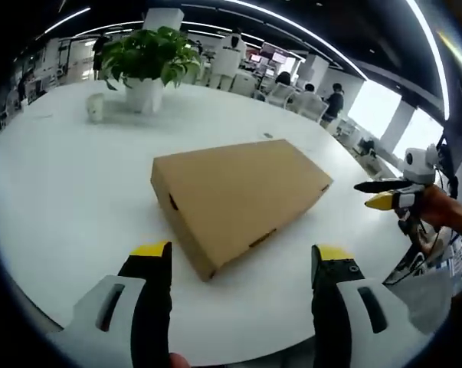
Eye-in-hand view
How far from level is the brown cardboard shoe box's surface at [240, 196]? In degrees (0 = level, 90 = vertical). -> 1°
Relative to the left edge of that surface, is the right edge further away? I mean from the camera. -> Yes
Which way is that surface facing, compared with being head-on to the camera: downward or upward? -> Upward
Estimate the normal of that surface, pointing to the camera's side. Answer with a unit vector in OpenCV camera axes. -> [0.26, -0.69, -0.68]
